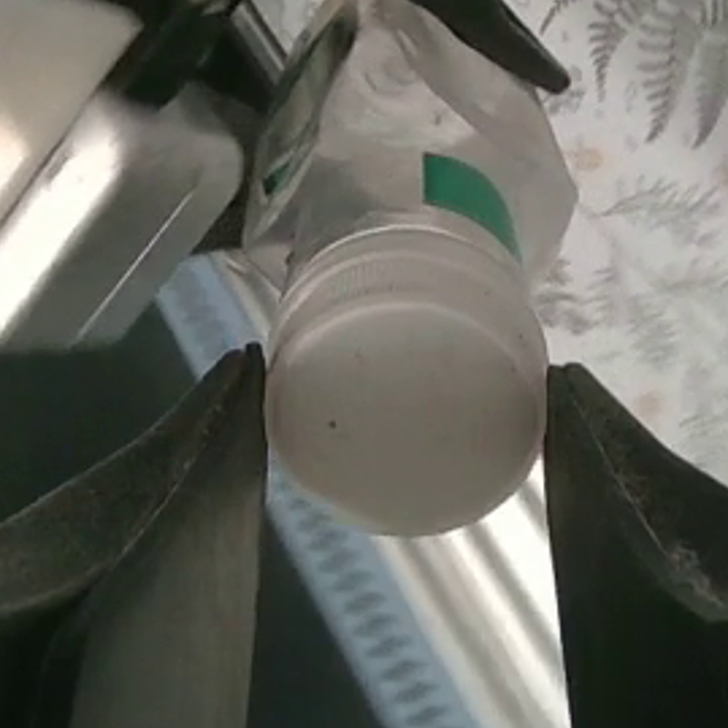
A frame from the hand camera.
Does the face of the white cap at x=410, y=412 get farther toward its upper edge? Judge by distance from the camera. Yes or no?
no

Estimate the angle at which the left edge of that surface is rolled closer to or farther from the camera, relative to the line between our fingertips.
1 deg closer to the camera

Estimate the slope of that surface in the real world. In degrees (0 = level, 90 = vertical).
37 deg

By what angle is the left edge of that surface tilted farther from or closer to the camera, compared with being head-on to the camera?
0 deg

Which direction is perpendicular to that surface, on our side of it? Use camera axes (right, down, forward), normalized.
[-0.04, 0.41, -0.91]

